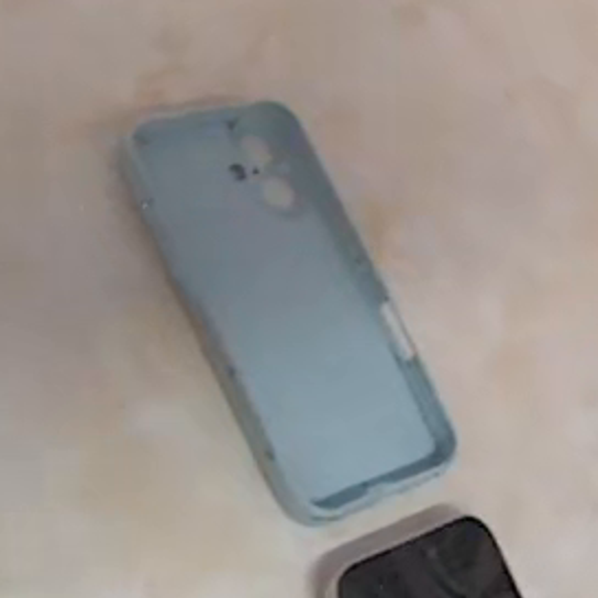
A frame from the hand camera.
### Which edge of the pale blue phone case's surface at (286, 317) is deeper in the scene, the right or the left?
the right edge

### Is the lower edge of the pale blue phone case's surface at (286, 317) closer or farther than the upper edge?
closer

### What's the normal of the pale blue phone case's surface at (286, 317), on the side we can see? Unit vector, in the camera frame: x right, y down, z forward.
x=0.49, y=-0.50, z=-0.71

